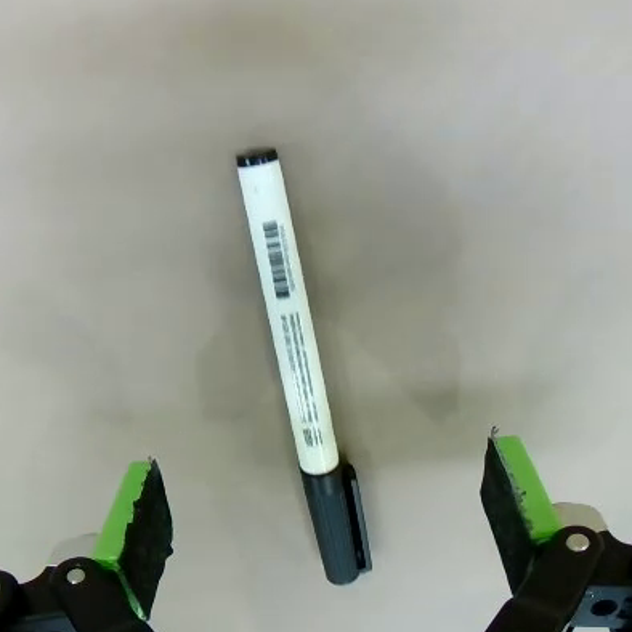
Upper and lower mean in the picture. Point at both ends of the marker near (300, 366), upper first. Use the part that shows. (252, 149) and (348, 582)
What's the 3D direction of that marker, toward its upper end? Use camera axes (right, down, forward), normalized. (-0.19, -0.91, -0.37)
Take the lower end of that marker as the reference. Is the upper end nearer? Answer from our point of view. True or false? True
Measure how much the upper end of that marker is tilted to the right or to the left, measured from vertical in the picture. To the left by 12 degrees
